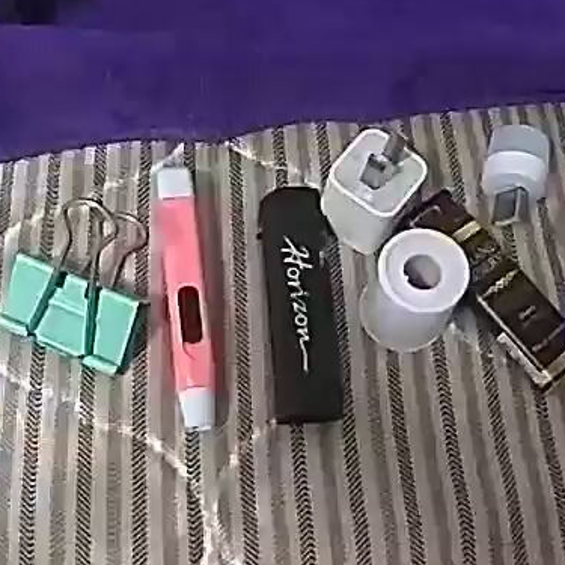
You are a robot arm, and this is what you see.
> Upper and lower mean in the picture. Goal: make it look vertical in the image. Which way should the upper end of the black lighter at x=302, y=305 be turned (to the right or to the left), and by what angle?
Turn it 5 deg to the right.
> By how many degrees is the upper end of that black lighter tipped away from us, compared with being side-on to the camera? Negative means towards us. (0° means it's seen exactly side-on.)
21
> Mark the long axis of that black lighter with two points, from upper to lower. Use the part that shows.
x=291, y=186 and x=312, y=424
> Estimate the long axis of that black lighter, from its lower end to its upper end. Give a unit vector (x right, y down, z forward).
(-0.08, -0.92, 0.38)
